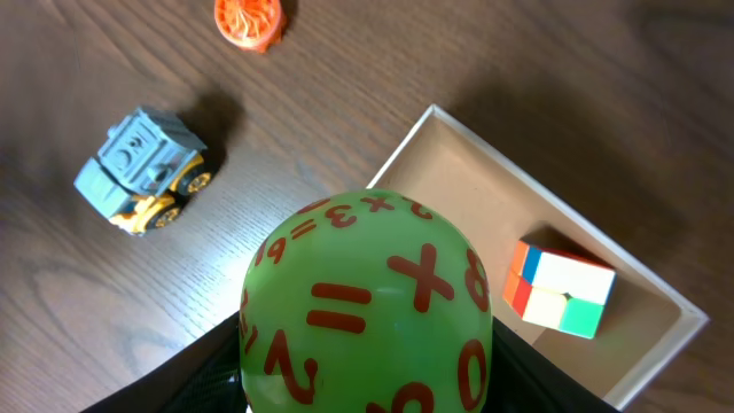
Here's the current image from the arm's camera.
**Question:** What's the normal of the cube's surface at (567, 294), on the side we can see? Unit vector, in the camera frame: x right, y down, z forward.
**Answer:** x=-0.11, y=0.11, z=-0.99

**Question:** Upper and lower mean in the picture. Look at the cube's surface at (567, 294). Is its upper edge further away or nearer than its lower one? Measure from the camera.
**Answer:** Nearer.

